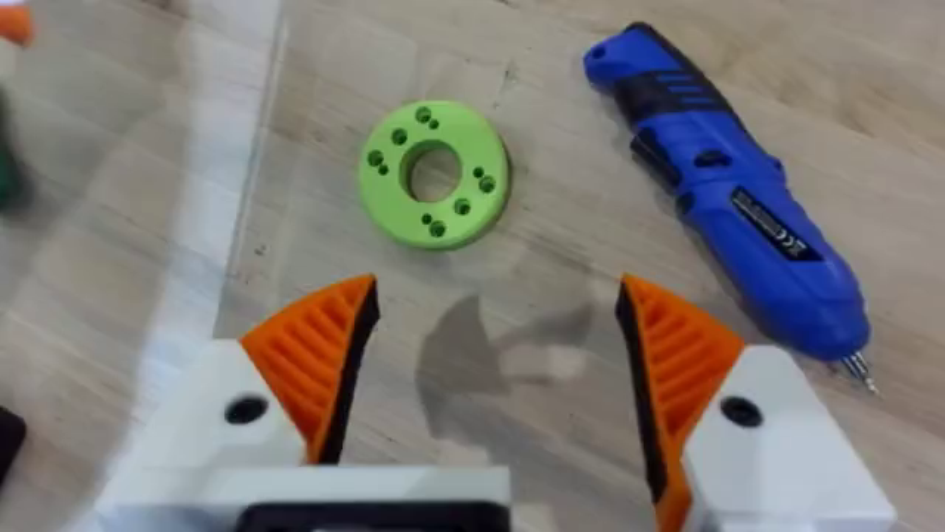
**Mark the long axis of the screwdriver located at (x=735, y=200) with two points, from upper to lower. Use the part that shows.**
(x=616, y=27) and (x=869, y=395)

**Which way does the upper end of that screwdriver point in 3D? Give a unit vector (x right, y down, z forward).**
x=-0.46, y=-0.86, z=0.23

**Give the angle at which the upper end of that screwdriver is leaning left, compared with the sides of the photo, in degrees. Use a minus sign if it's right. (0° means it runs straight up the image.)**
34

